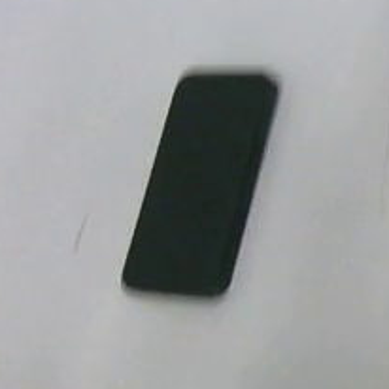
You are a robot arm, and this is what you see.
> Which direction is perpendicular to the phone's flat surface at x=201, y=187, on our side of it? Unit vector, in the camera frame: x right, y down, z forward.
(-0.63, -0.35, -0.70)
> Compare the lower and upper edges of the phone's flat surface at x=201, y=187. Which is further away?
The upper edge.
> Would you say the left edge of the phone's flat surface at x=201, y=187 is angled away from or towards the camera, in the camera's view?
Away from the camera.
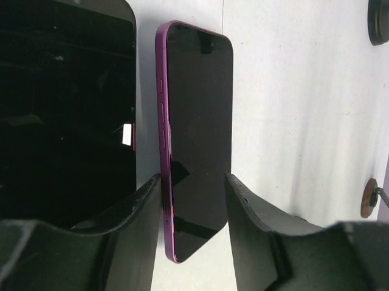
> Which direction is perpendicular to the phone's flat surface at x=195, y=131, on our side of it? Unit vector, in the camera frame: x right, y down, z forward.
(0.75, 0.11, -0.66)
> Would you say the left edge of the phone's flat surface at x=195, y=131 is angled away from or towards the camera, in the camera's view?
Towards the camera.
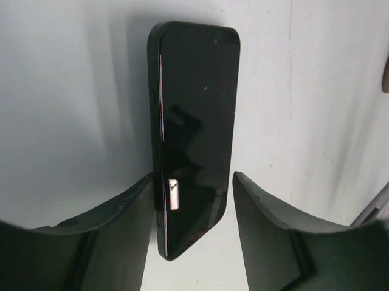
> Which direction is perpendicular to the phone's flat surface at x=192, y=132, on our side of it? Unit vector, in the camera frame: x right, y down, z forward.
(0.67, 0.27, -0.69)
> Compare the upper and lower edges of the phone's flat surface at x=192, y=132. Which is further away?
The lower edge.
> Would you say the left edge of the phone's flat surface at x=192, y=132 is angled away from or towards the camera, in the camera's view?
Towards the camera.
